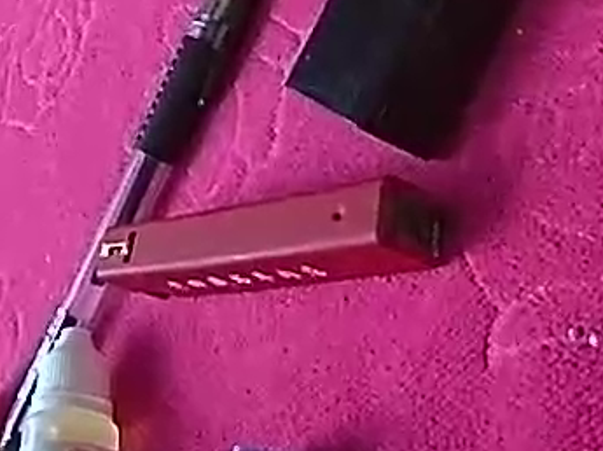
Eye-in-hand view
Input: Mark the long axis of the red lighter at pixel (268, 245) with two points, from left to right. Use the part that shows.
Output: (92, 269) and (444, 213)
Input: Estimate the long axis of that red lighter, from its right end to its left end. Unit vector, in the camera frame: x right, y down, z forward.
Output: x=-0.71, y=0.13, z=0.70
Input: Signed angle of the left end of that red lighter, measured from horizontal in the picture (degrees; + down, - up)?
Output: 9
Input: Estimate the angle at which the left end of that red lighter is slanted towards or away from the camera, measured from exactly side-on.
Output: away by 48 deg
